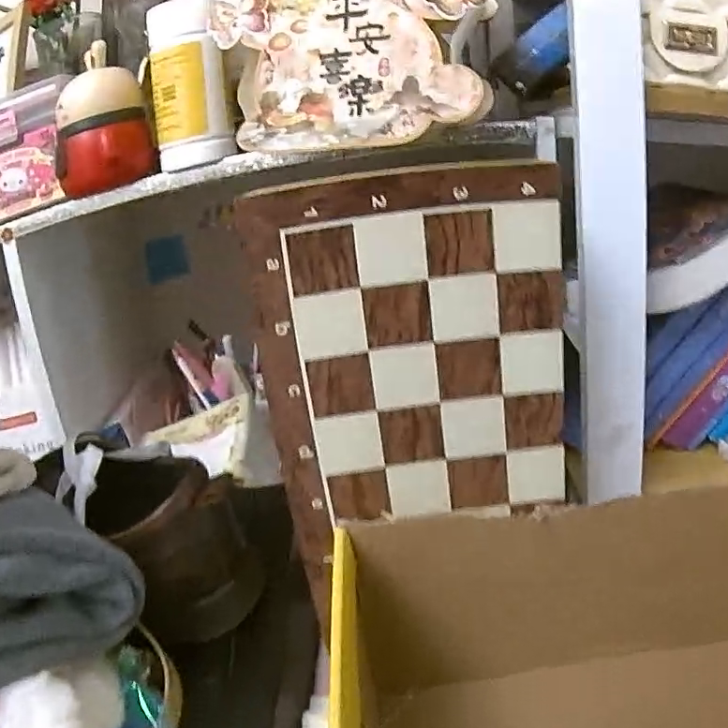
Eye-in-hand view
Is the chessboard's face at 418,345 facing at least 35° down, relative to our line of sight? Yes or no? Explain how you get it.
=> Normal (right, down, forward): (-0.03, 0.30, -0.95)
Result: no
